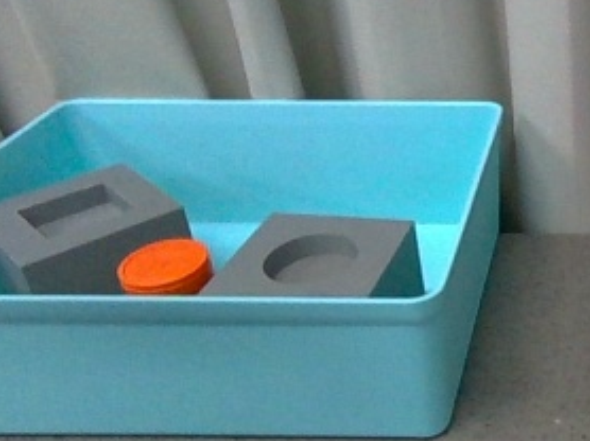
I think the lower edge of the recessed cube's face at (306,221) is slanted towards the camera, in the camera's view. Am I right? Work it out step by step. Normal (right, down, forward): x=-0.18, y=-0.86, z=-0.47
Result: Yes
